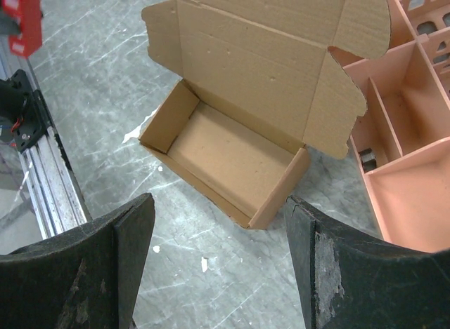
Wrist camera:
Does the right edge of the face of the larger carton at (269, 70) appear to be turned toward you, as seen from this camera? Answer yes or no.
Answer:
Yes.
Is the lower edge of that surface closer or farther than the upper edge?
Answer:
Farther.
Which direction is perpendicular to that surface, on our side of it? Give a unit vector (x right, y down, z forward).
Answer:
(-0.70, 0.51, -0.49)
